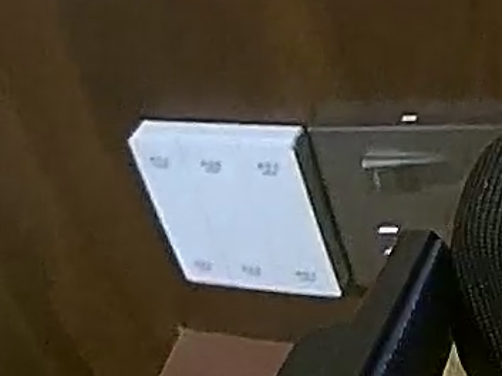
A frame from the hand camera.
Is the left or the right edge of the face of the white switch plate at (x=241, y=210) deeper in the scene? Left.
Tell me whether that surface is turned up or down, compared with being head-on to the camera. Down.
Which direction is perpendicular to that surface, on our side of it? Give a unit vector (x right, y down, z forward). (-0.41, 0.62, -0.67)
